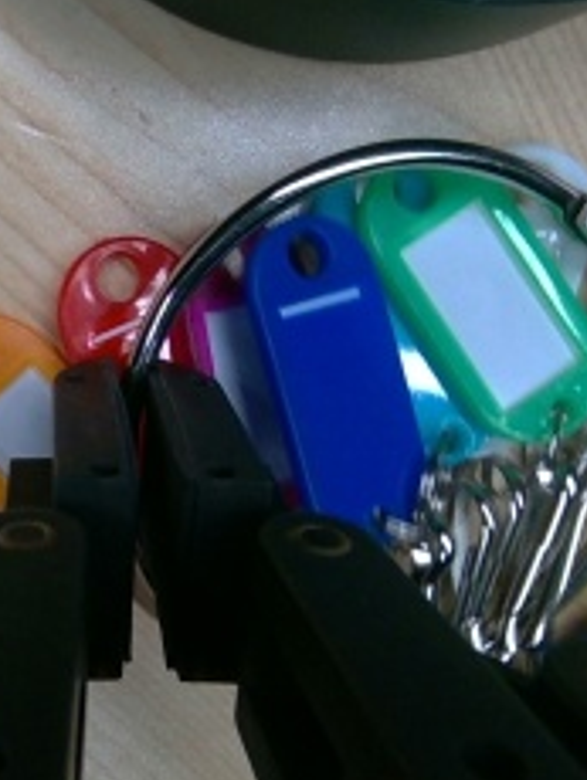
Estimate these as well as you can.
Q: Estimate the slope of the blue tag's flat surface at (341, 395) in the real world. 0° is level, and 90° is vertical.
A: 11°
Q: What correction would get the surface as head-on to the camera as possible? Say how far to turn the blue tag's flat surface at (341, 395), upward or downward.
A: Turn it 2° upward
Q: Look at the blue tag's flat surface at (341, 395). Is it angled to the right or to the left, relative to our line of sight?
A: To the right
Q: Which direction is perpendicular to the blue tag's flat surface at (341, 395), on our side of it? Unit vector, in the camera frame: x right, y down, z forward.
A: [0.50, 0.02, -0.87]
